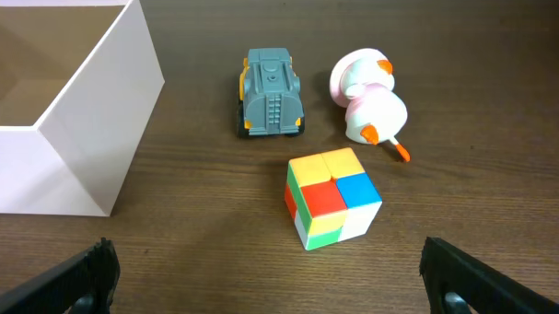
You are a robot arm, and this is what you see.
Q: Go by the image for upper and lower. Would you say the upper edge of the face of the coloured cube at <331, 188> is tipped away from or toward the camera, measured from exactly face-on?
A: Away from the camera.
